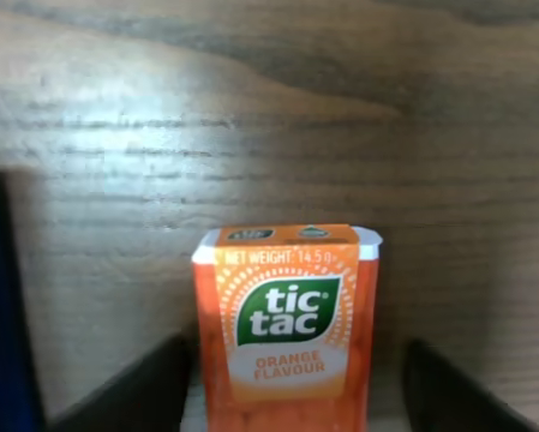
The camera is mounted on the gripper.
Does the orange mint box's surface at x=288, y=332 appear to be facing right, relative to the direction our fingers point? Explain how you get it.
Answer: Normal (right, down, forward): x=0.03, y=0.18, z=-0.98
Fingers: x=0.11, y=-0.45, z=0.89
Result: yes
